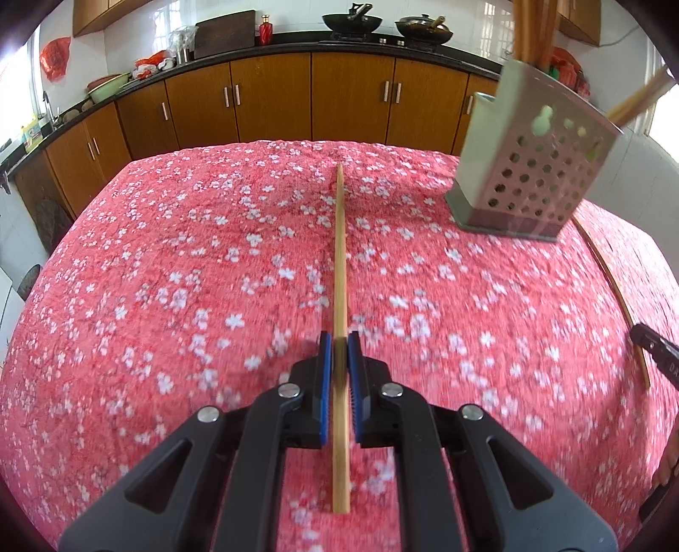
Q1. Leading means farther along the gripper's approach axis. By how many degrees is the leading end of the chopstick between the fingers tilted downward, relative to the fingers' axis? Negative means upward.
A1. -36

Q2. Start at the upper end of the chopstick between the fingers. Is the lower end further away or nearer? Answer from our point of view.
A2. nearer

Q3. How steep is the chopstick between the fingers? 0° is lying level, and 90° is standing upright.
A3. 0 degrees

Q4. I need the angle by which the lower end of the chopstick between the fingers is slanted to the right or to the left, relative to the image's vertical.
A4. 0 degrees

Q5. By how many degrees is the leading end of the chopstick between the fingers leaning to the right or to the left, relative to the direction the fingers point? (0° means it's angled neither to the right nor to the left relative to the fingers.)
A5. 0 degrees

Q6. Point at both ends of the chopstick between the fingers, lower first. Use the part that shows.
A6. (x=340, y=514) and (x=339, y=163)

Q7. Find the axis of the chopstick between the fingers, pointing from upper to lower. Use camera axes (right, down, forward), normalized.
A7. (0.00, 0.78, -0.63)

